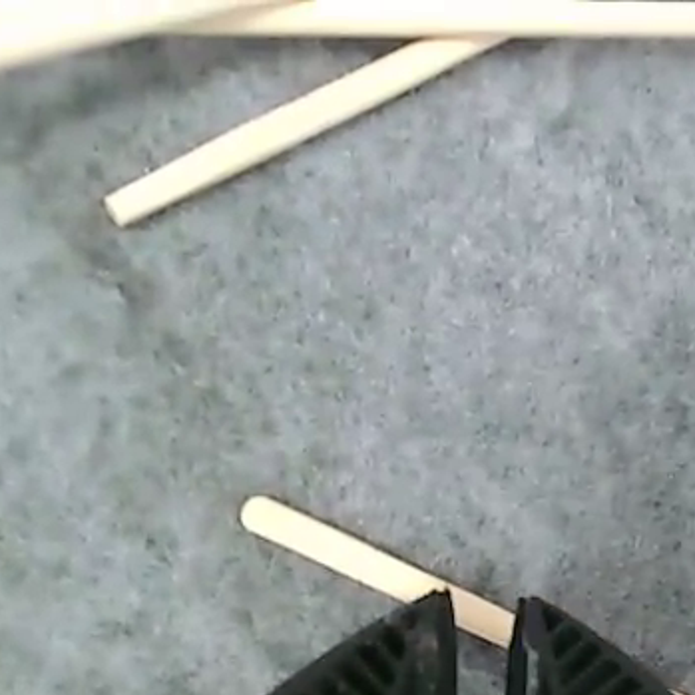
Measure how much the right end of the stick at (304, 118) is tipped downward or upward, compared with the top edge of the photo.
Up by 26°
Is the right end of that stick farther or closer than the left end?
Farther
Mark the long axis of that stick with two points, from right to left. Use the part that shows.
(494, 25) and (109, 213)
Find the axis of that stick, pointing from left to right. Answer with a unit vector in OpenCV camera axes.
(0.83, -0.50, 0.24)
